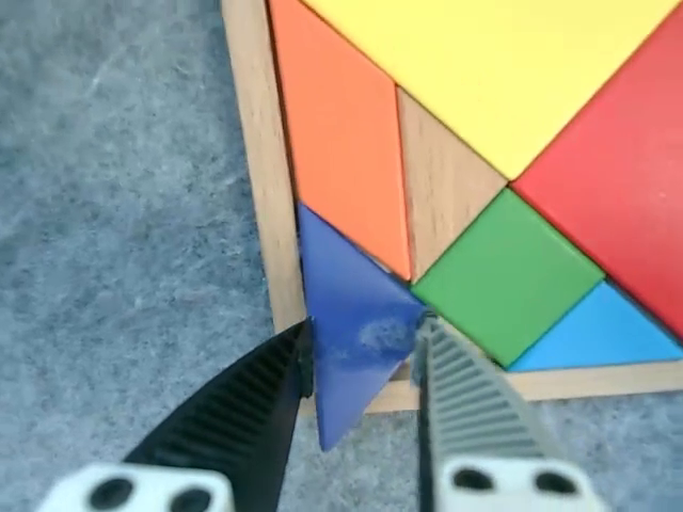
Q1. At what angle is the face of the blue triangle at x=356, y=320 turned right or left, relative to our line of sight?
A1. Right by 1°

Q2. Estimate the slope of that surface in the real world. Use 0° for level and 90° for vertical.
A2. 8°

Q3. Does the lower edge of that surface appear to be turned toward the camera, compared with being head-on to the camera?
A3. Nope

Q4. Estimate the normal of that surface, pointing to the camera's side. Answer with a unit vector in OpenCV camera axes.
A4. [-0.01, 0.18, -0.98]

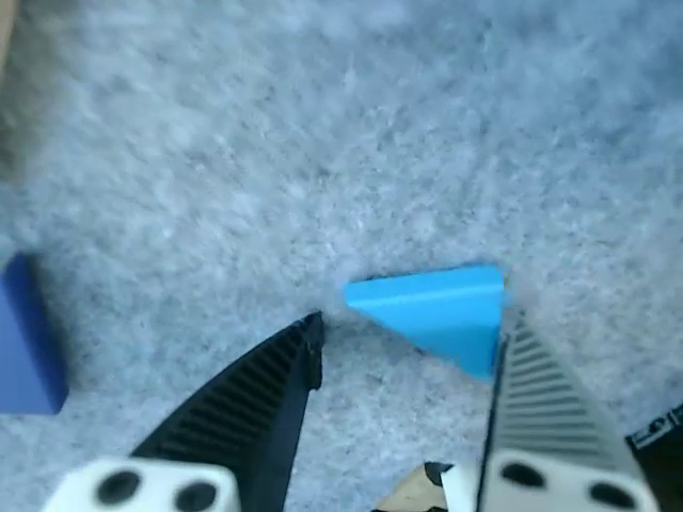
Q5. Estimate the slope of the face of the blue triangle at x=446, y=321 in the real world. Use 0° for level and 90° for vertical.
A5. 4°

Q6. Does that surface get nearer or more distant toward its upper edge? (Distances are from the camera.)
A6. Nearer

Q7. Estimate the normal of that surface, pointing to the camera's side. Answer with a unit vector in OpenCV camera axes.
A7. [-0.02, 0.61, -0.79]

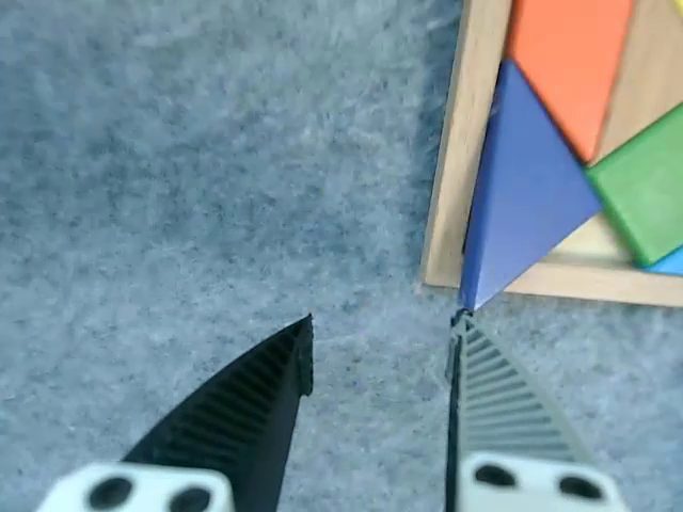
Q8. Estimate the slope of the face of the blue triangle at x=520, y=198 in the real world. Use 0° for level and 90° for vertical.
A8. 16°

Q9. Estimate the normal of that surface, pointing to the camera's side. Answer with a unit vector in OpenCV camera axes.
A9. [0.16, 0.15, -0.98]

